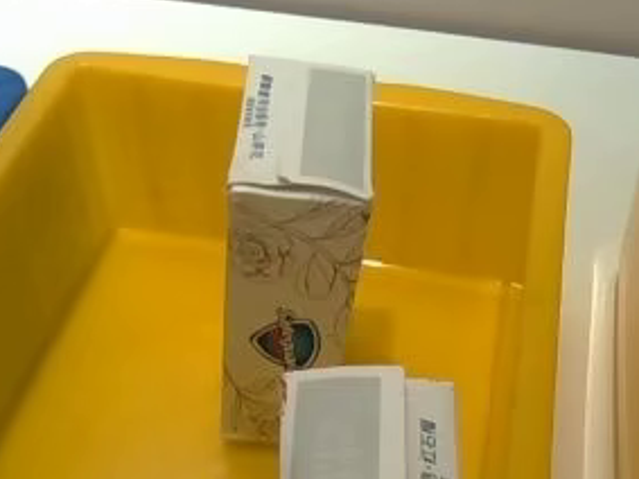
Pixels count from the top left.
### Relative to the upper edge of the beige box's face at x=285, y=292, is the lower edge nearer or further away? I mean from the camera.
Further away

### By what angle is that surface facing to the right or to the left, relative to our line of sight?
11° left

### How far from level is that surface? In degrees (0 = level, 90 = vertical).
84°

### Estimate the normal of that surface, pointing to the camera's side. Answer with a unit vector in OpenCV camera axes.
(-0.12, 0.58, -0.81)

